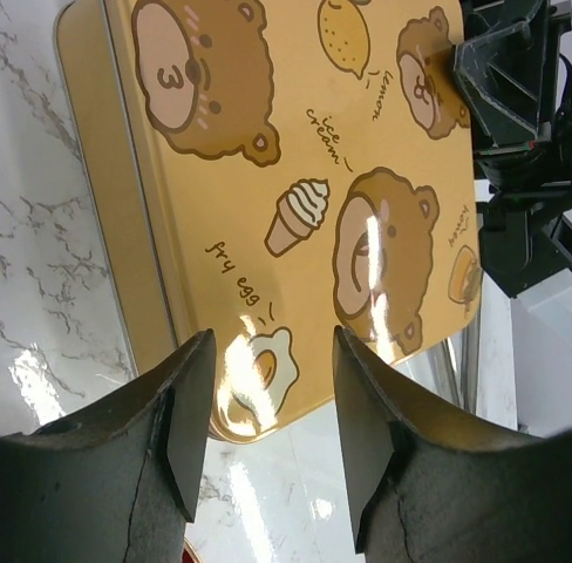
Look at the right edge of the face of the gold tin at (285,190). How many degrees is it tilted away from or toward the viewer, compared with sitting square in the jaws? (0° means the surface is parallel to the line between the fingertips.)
away by 37 deg
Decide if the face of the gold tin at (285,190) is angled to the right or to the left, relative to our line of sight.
right
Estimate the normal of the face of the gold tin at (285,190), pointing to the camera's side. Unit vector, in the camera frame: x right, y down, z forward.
x=0.61, y=0.08, z=-0.79
